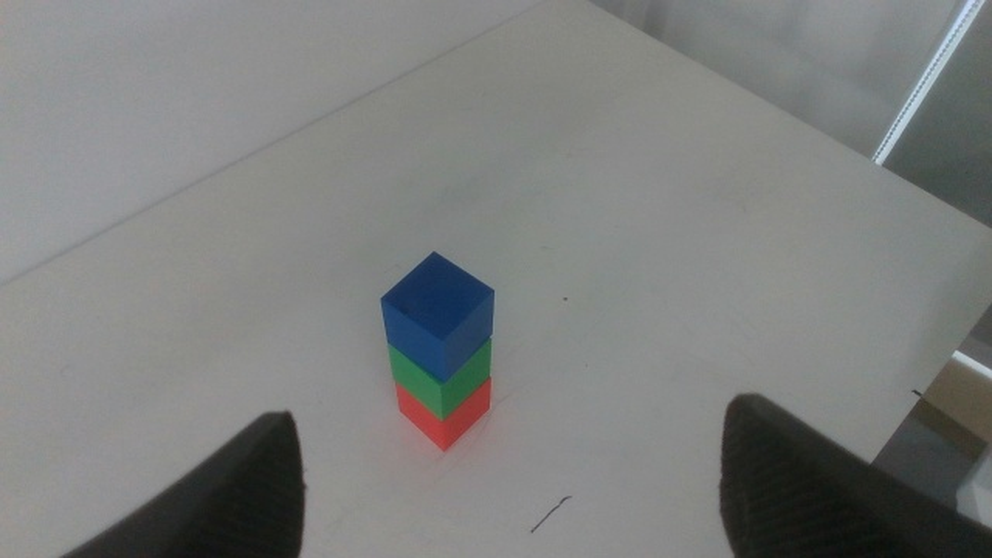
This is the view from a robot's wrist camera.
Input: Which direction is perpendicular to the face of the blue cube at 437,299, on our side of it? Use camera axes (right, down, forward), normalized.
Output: [0.01, -0.54, -0.84]
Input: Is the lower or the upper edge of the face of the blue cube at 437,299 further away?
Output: The upper edge
